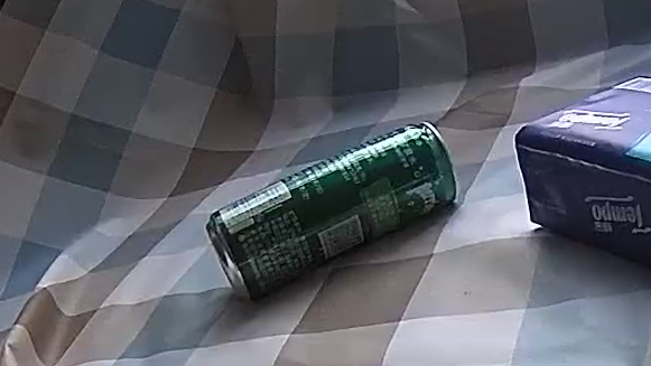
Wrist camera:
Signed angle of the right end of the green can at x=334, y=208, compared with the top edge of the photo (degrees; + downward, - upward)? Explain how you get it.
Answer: Ends: right x=450, y=157; left x=220, y=264
Result: -25
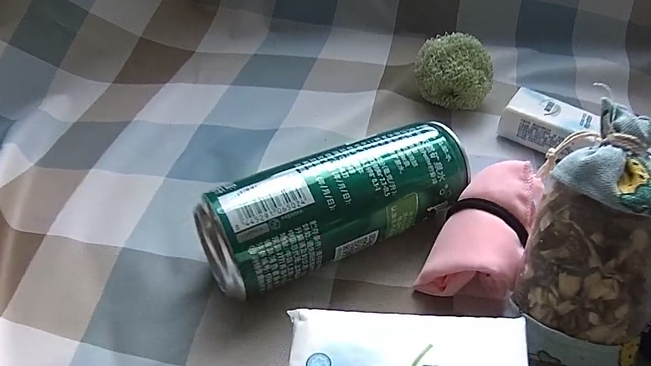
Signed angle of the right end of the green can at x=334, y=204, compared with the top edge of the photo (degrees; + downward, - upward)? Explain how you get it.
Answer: Ends: right x=464, y=149; left x=207, y=264
Result: -24
